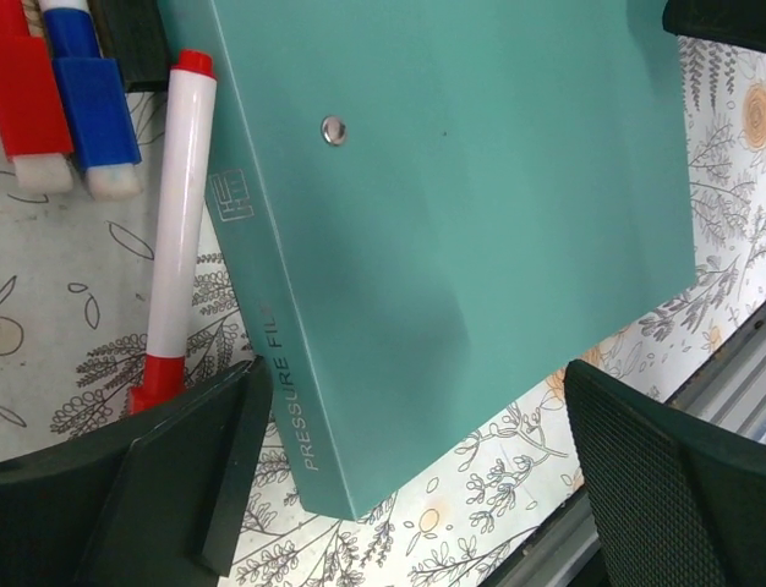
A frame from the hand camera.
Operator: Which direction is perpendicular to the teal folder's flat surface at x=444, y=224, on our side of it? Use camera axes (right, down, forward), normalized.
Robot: [0.58, 0.07, -0.81]
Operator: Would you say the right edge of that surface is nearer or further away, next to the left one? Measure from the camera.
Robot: Further away.
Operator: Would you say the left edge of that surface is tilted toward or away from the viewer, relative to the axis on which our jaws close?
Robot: Toward.
